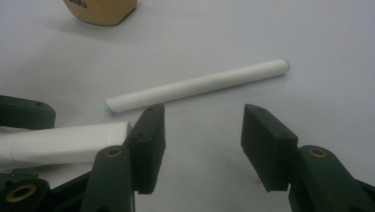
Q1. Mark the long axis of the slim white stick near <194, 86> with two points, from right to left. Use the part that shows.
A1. <289, 65> and <104, 107>

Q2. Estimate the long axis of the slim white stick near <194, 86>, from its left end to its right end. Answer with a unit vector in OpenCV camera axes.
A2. [0.97, -0.23, 0.04]

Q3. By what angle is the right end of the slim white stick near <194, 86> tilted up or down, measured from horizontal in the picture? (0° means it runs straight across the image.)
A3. up by 13 degrees

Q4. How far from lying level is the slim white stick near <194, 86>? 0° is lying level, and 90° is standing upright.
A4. 0 degrees

